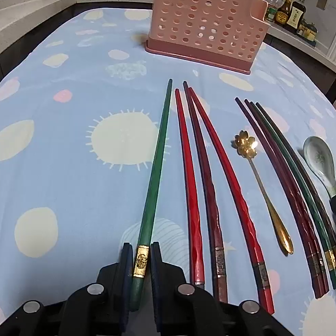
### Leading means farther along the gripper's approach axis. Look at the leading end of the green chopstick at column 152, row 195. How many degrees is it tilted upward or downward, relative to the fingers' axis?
upward by 44°

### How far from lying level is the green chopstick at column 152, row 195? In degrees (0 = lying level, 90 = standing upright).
1°

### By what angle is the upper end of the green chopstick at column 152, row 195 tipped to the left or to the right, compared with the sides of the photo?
to the right by 9°

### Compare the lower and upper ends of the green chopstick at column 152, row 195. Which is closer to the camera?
the lower end

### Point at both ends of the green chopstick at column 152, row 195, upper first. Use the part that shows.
column 170, row 79 and column 131, row 310

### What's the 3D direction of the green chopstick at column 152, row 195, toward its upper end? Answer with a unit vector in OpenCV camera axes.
(0.10, -0.77, 0.63)

